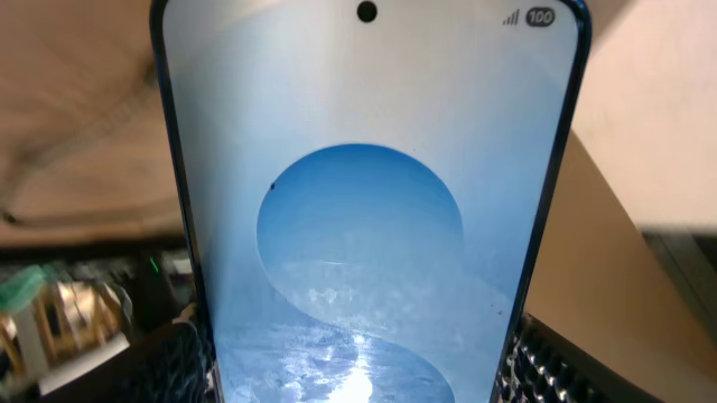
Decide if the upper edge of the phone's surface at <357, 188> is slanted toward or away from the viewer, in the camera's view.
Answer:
toward the viewer
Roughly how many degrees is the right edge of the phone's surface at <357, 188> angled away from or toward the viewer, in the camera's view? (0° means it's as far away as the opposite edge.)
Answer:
3° toward the viewer
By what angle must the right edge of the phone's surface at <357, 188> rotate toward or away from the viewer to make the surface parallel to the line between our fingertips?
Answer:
turn it 2° away from the viewer
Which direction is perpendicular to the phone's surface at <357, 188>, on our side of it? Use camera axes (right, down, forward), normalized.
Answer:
x=-0.05, y=0.38, z=-0.92
